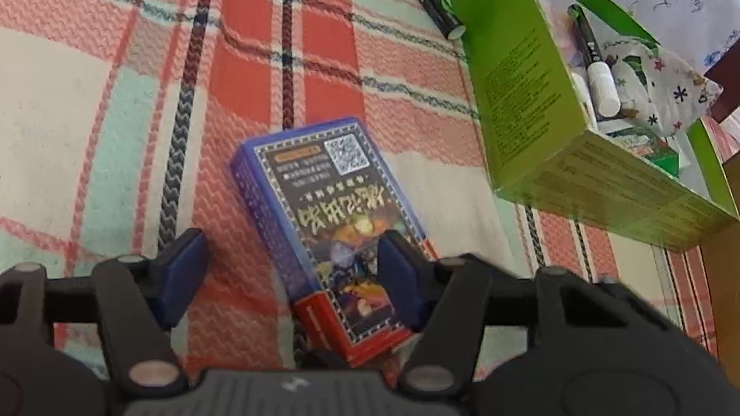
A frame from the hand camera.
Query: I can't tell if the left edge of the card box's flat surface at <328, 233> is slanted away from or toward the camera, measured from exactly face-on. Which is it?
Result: Toward
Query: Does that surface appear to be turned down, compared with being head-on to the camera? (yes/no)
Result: No
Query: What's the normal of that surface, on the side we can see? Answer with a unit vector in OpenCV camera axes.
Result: (0.51, -0.39, -0.76)
